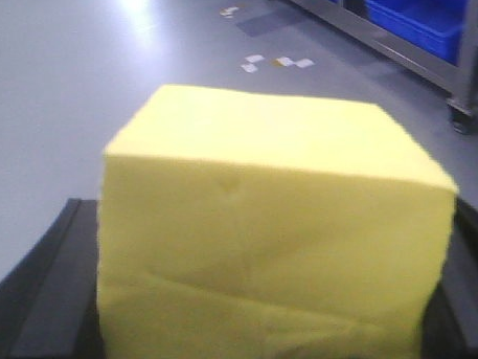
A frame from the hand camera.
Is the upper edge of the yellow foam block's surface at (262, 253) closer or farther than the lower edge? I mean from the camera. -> Closer.
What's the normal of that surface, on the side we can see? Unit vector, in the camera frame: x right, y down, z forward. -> x=-0.05, y=0.45, z=-0.89
